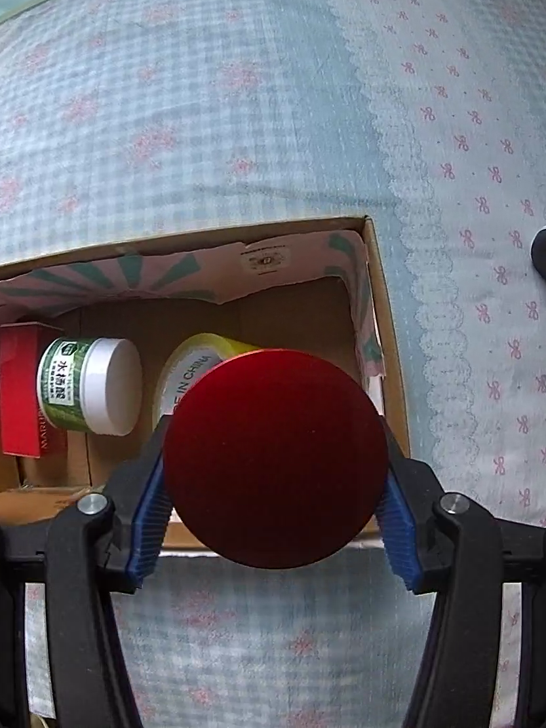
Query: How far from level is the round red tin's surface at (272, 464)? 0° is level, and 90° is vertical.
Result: 6 degrees
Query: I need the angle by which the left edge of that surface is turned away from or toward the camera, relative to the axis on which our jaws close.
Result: 0 degrees
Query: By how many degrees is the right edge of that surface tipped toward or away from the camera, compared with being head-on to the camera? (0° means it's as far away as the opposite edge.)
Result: 0 degrees
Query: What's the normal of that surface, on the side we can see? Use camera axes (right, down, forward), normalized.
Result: (0.01, -0.09, -1.00)
